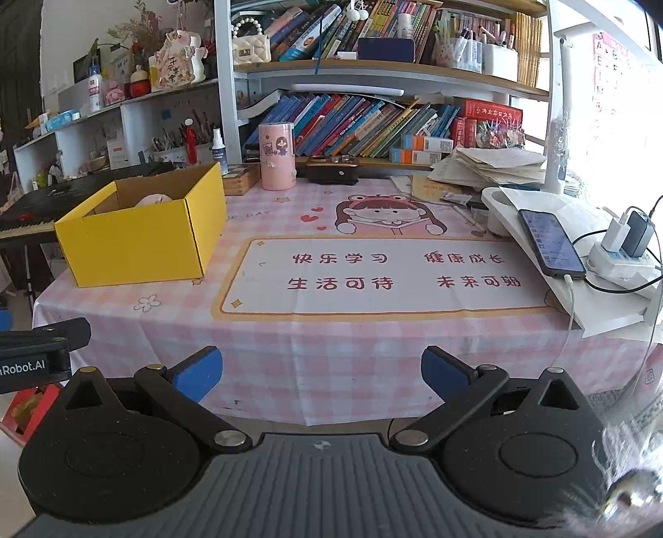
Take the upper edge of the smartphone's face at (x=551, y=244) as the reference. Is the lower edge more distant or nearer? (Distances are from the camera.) nearer
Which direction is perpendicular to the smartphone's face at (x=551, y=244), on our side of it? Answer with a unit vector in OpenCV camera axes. (-0.11, -0.77, -0.63)
